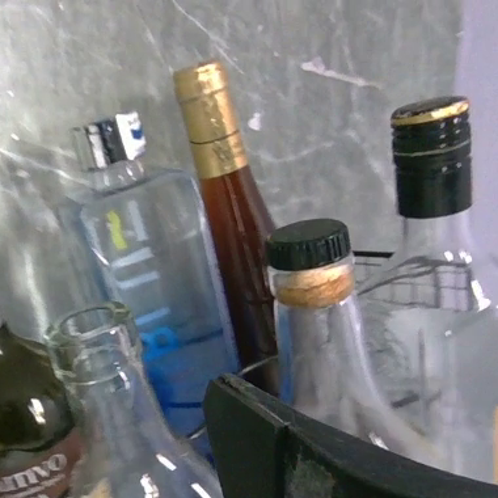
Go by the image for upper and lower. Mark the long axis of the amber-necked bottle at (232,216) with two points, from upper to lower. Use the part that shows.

(199,63) and (262,363)

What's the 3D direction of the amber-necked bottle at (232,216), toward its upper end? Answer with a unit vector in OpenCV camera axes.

x=-0.20, y=-0.96, z=-0.20

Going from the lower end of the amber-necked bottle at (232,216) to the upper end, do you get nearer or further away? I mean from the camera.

Nearer.

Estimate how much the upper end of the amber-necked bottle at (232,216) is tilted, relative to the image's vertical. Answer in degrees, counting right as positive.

-12

